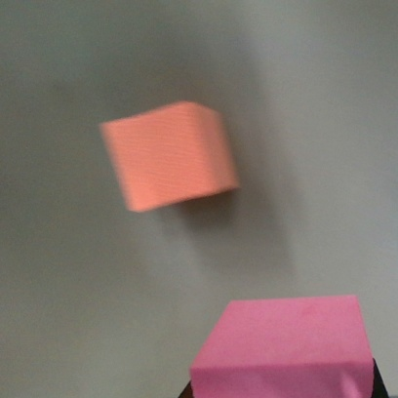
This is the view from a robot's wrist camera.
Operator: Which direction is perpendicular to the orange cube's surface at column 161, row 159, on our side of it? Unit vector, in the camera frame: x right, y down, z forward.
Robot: (-0.34, 0.12, -0.93)
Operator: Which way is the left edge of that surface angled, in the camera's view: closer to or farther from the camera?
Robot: Farther.
